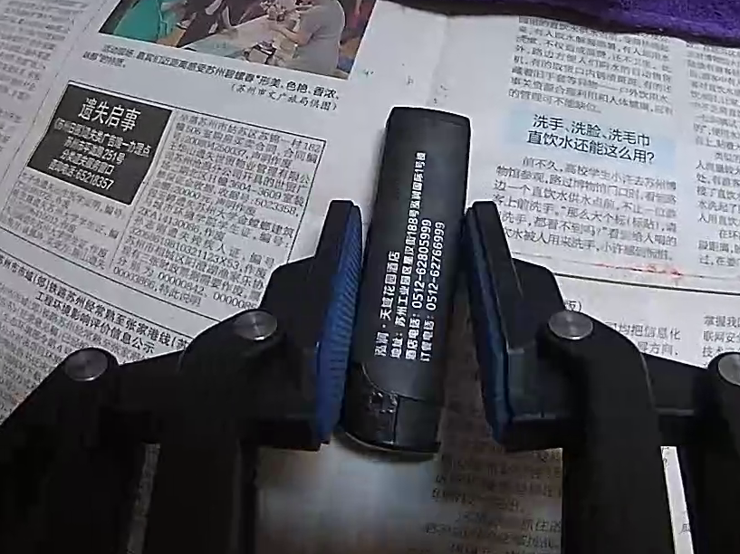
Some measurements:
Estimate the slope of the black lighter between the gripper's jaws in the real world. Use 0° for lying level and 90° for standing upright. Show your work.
Ends: lower (386,457); upper (428,108)
Axis, upper to lower (right, down, forward): (-0.14, 0.96, -0.25)
Up: (-0.06, -0.26, -0.96)
Result: 0 degrees.
